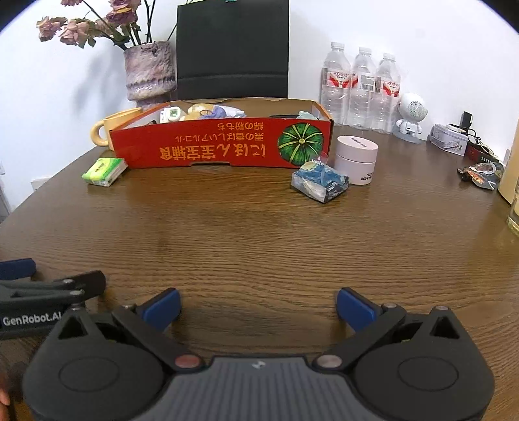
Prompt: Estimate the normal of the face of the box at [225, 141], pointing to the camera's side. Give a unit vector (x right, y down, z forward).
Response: (-0.10, 0.60, -0.79)

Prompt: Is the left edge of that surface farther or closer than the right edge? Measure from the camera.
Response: Farther

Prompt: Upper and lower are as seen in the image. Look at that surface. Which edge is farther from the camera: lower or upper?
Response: Lower

